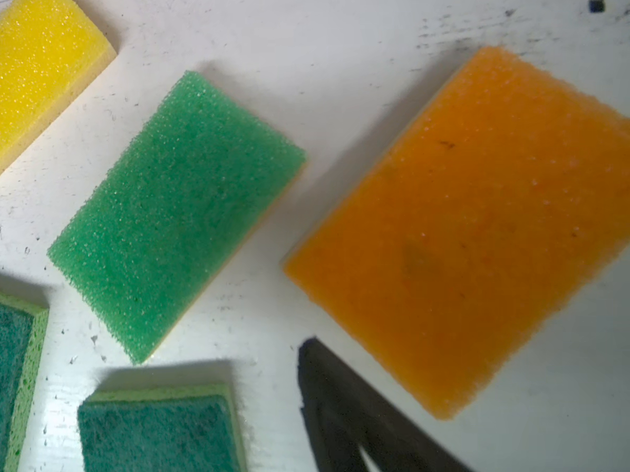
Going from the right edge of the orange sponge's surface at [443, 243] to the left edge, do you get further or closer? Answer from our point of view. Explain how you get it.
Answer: Normal (right, down, forward): [0.13, 0.00, -0.99]
Result: Closer
